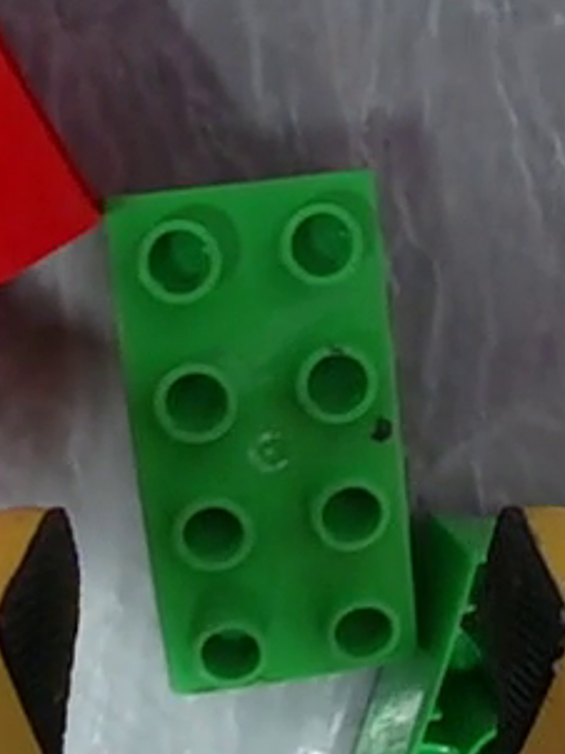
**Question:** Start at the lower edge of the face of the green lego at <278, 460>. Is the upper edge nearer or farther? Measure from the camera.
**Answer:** Nearer

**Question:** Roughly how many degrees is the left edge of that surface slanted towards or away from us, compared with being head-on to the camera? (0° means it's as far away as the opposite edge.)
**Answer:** 8° towards

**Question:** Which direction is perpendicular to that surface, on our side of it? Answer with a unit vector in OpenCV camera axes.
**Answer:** [0.14, 0.18, -0.97]

